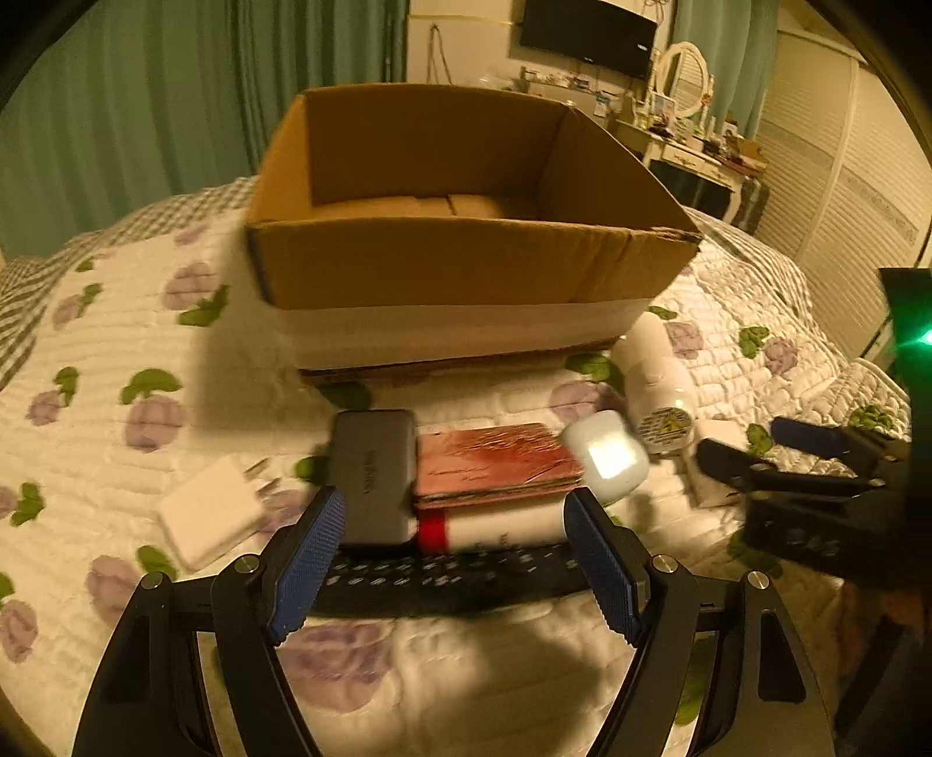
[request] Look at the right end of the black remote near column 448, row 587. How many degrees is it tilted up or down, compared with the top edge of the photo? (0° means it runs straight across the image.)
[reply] up by 5°
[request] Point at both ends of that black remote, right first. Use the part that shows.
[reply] column 584, row 564 and column 309, row 590
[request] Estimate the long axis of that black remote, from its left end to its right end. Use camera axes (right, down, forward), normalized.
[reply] x=0.99, y=-0.04, z=0.16
